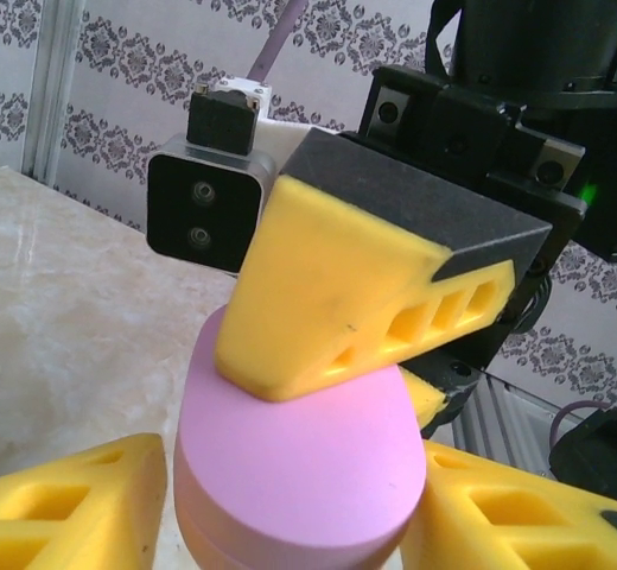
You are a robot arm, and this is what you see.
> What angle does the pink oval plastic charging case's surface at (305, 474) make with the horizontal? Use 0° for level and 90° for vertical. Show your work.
Normal (right, down, forward): (0.16, -0.82, -0.55)
Up: (0.39, -0.82, -0.41)
Result: 15 degrees.
